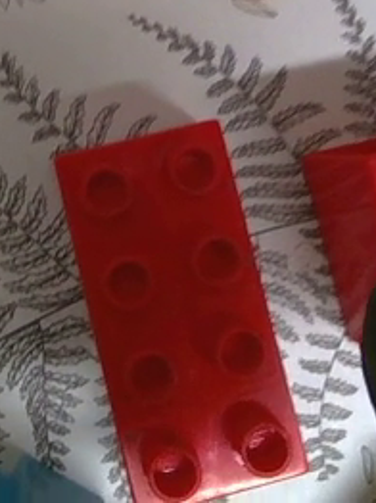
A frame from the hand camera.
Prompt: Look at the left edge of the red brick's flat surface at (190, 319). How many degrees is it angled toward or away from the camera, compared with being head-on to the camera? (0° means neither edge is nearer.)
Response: toward by 8°

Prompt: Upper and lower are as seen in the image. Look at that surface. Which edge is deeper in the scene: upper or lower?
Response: lower

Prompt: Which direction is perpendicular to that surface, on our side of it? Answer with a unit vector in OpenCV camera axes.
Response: x=0.13, y=0.13, z=-0.98

